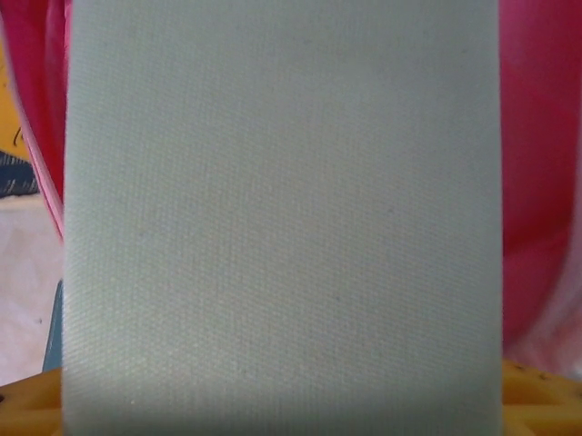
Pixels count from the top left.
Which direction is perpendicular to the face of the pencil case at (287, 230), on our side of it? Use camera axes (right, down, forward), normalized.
(0.02, -0.11, -0.99)

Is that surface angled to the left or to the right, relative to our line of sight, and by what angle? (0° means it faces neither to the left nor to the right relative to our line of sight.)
0 degrees

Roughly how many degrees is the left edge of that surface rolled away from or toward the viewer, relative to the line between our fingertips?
2 degrees toward the viewer

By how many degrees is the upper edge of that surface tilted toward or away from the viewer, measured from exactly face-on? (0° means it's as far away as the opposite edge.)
4 degrees away from the viewer

